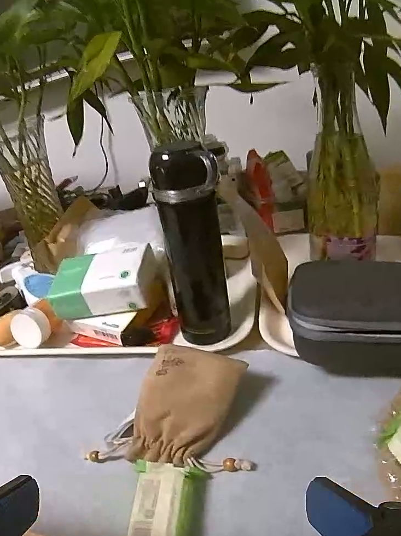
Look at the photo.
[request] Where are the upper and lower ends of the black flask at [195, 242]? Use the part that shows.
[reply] [183, 141] and [205, 345]
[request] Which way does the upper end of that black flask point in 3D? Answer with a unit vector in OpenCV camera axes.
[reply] x=-0.08, y=-0.86, z=-0.50
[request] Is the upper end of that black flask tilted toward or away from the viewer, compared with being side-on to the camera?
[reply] Toward the viewer.
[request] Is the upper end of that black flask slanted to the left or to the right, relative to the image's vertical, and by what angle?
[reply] To the left by 6°.
